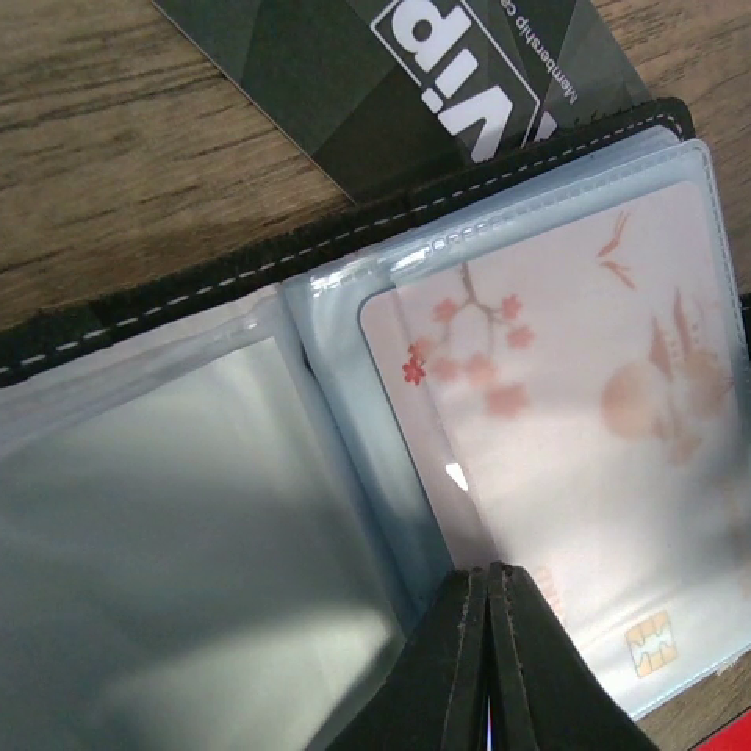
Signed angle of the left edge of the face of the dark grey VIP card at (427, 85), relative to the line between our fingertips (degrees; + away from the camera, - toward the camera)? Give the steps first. Normal (right, down, forward): x=0.33, y=0.11, z=-0.94
Line between the fingertips: x=0.98, y=-0.01, z=-0.18
Result: -30
